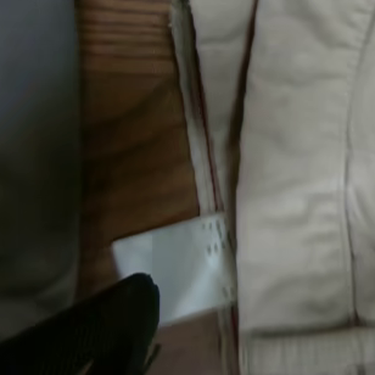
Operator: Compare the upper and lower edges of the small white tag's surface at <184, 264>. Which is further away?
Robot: lower
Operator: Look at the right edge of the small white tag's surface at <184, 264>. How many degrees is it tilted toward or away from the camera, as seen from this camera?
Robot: toward by 7°
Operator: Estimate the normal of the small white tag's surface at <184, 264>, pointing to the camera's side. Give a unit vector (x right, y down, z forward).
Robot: x=-0.11, y=0.13, z=-0.99
